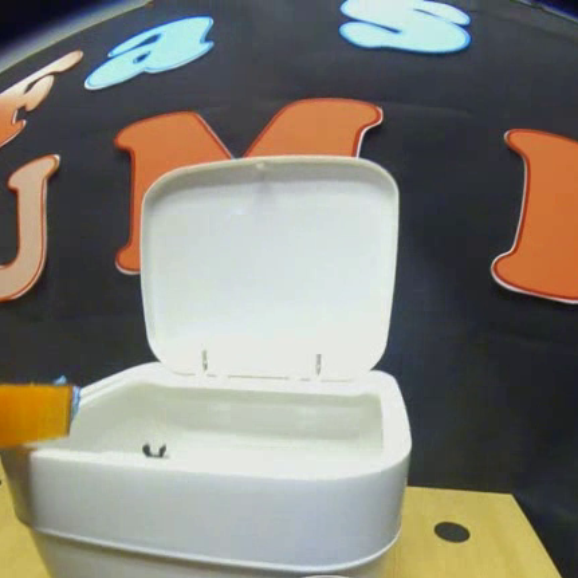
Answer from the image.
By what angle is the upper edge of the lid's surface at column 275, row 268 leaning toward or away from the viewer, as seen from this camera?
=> 3 deg away.
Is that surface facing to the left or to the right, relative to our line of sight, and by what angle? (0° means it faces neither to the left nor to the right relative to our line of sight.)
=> 15 deg left.
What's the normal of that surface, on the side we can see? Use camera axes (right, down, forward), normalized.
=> (-0.22, 0.01, -0.97)
